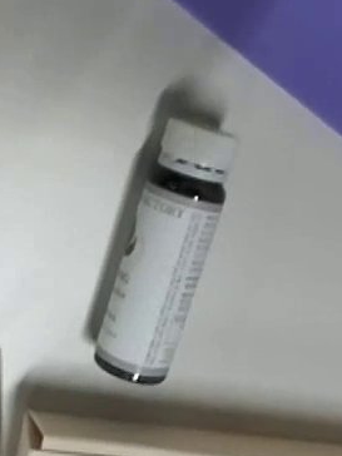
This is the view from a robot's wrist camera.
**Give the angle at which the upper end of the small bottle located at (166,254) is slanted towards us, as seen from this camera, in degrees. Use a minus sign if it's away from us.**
10

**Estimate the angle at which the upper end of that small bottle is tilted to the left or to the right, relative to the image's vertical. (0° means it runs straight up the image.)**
17° right

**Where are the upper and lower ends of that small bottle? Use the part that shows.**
(206,127) and (127,380)

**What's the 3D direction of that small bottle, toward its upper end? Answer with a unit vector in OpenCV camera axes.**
[0.29, -0.95, -0.14]

